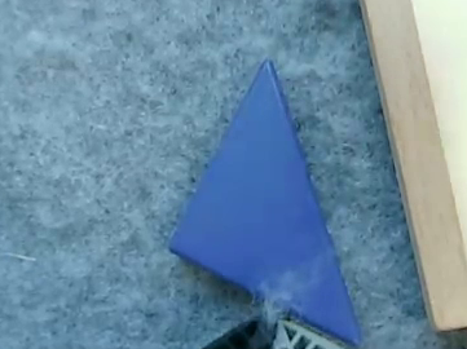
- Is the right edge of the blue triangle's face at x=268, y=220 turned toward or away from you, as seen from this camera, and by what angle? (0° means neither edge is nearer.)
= Toward by 7°
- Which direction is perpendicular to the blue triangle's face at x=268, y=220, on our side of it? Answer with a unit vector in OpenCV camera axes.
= (-0.17, -0.20, -0.97)
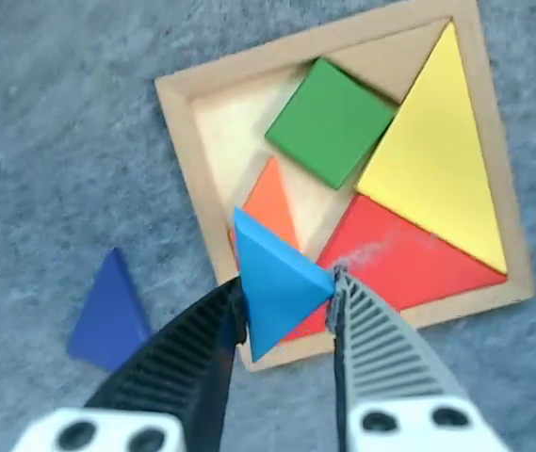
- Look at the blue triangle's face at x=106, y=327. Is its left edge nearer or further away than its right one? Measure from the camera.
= Further away
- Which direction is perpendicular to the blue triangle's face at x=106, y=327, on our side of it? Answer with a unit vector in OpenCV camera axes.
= (-0.09, 0.05, -0.99)
